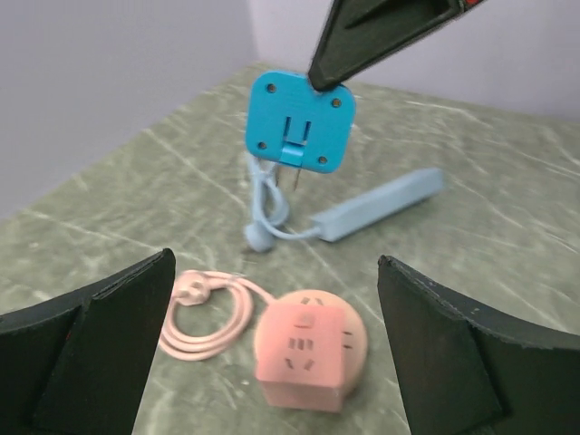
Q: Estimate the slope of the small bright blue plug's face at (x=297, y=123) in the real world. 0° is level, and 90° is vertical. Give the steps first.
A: Normal (right, down, forward): (-0.16, 0.42, -0.89)
Up: (-0.08, -0.70, -0.71)
Result: 70°
